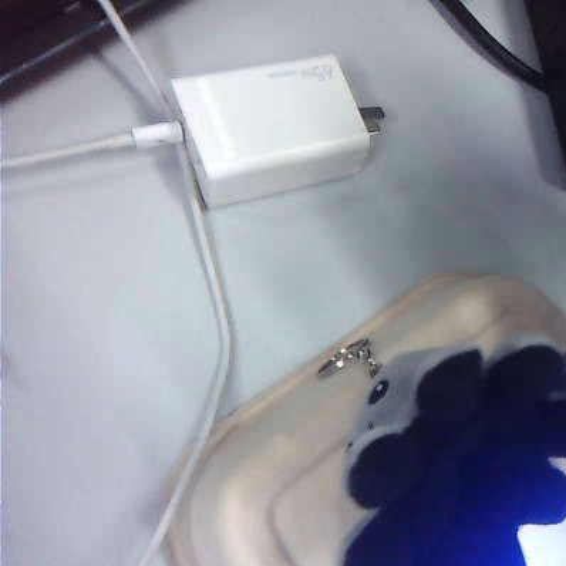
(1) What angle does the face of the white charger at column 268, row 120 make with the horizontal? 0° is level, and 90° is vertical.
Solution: 1°
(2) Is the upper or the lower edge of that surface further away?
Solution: The upper edge
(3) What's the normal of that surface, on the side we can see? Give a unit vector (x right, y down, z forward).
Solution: x=0.10, y=-0.29, z=-0.95
